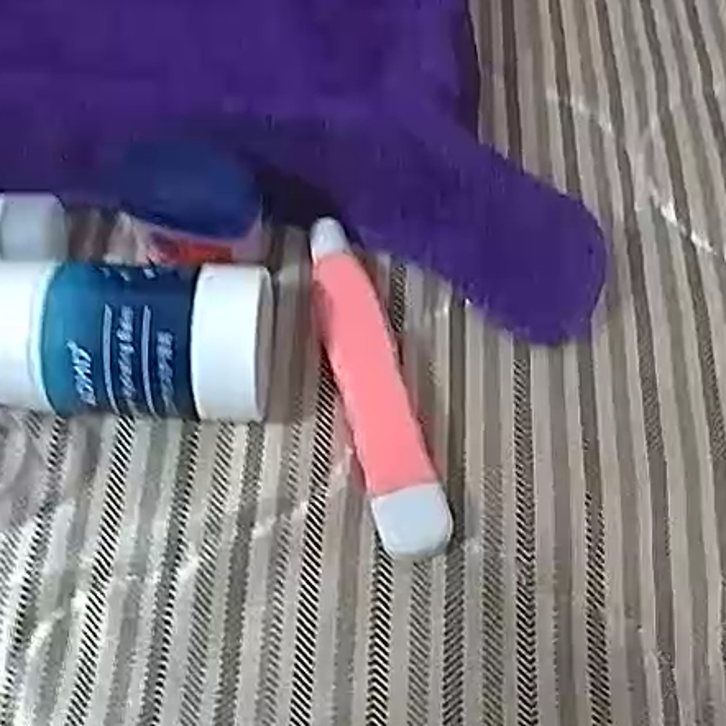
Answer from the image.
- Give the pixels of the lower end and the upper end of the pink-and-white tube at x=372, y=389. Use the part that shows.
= x=423, y=558 and x=321, y=220
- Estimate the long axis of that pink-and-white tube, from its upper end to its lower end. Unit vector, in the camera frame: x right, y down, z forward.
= [0.26, 0.86, -0.43]
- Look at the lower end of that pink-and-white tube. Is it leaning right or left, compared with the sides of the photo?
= Right.
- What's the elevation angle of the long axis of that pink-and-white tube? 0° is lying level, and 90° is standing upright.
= 2°.
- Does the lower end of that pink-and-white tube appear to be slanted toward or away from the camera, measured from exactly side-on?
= Toward.
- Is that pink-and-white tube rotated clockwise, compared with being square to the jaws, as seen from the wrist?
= No.
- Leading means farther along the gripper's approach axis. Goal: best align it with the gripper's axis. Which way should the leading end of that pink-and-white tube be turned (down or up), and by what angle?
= Turn it 45° down.
